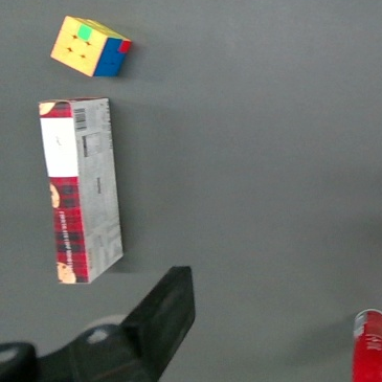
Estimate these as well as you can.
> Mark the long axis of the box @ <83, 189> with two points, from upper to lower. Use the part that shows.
<73, 99> and <94, 281>
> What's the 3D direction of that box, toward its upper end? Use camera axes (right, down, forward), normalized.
(-0.09, -0.96, -0.25)
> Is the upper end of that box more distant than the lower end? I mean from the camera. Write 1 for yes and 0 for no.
0
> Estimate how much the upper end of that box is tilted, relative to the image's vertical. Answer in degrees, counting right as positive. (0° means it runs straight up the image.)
-7
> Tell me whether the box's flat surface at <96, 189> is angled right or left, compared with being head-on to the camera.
Right
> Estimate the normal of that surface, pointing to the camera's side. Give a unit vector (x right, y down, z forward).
(0.93, 0.02, -0.36)
